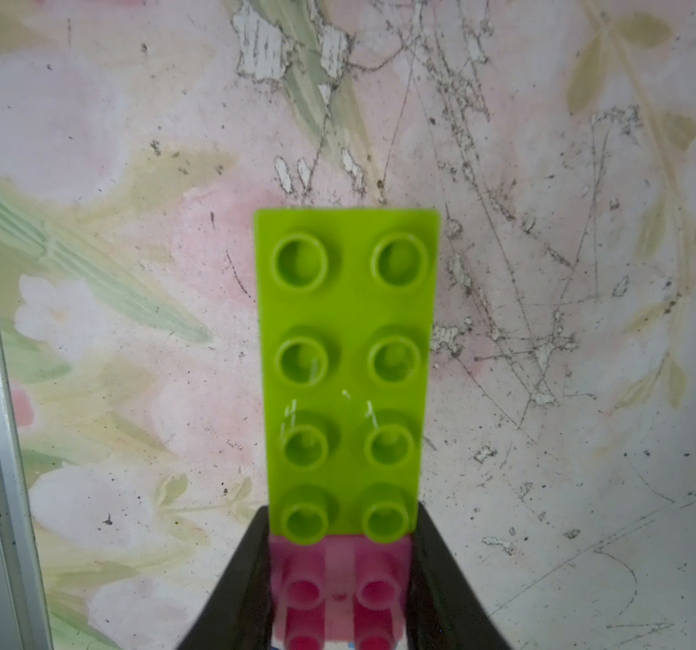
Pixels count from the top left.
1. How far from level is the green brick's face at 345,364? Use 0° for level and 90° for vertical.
4°
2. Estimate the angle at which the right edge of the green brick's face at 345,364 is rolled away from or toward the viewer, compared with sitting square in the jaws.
0°
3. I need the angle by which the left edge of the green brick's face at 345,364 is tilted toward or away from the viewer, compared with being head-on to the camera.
2° toward
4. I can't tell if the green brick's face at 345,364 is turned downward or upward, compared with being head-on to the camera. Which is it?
Down
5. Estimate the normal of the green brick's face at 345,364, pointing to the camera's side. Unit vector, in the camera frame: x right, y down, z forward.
[0.04, 0.27, -0.96]
